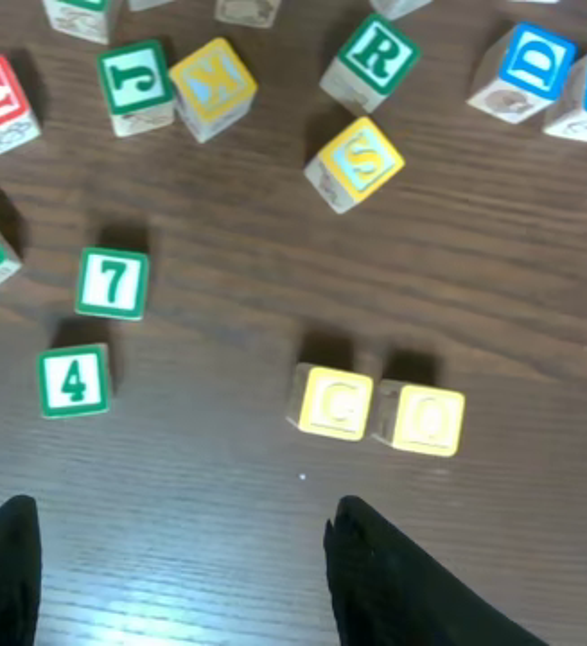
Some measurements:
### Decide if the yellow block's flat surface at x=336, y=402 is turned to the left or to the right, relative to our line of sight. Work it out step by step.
Normal (right, down, forward): x=0.23, y=-0.01, z=-0.97
Result: right

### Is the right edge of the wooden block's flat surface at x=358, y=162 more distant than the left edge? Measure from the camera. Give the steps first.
Normal (right, down, forward): x=0.21, y=0.00, z=-0.98
Result: yes

